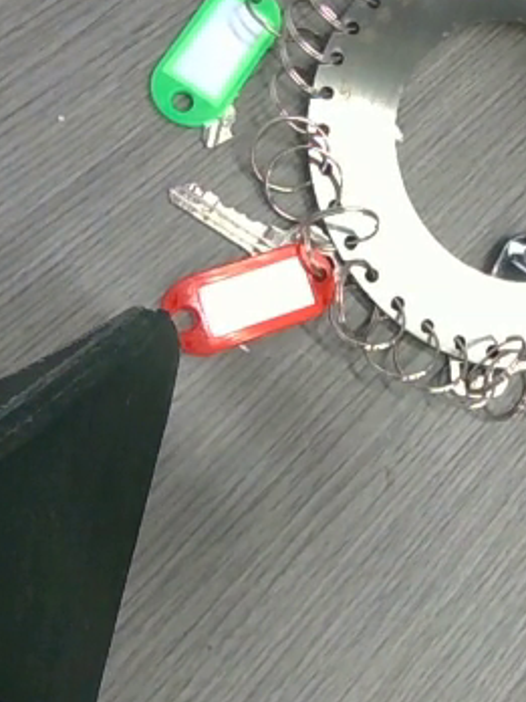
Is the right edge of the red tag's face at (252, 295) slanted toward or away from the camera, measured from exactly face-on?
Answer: Away.
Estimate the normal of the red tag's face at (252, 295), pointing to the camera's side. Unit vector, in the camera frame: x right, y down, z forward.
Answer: [0.22, -0.01, -0.97]
